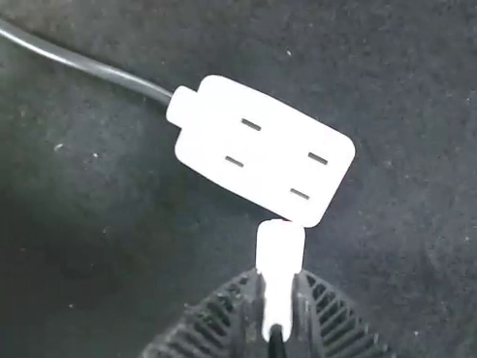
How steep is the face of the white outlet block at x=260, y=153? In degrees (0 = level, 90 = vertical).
4 deg
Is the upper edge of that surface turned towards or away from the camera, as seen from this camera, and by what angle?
6 deg towards
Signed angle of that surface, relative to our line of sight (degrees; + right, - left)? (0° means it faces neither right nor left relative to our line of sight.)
-10
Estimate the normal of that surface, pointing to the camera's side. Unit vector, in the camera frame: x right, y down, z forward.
[-0.21, 0.16, -0.96]
